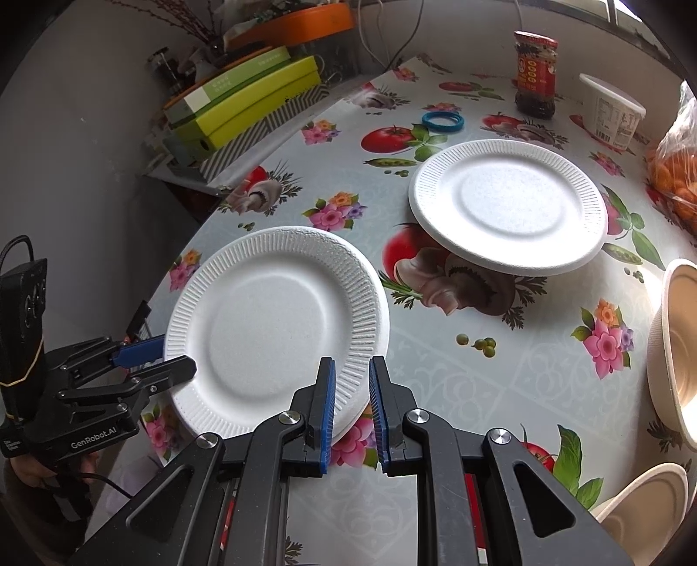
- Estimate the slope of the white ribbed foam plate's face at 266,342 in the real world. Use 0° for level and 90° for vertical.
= 4°.
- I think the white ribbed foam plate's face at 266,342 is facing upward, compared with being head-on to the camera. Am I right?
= Yep.
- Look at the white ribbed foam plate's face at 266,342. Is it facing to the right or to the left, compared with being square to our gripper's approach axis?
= Left.
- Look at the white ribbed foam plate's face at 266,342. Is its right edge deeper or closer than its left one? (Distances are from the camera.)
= Closer.
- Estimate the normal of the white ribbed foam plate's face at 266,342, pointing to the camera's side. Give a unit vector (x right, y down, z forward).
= (-0.21, -0.51, -0.83)
